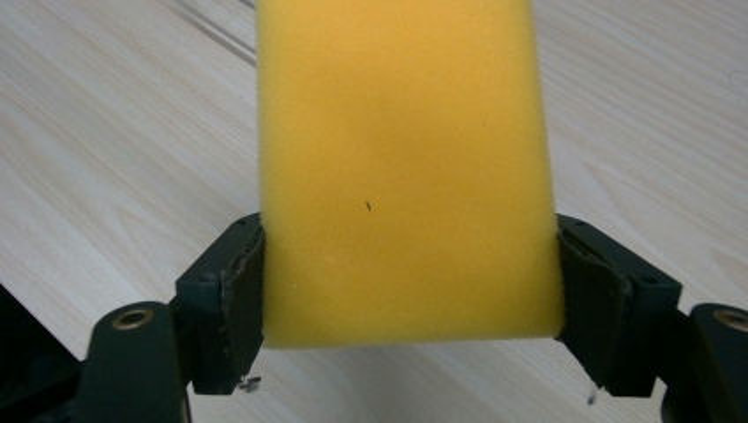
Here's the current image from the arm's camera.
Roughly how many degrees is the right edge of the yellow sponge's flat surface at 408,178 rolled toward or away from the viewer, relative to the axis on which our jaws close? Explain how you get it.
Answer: Normal (right, down, forward): (0.00, -0.07, -1.00)
Line between the fingertips: (1.00, 0.01, 0.01)
Result: 1 degree toward the viewer.
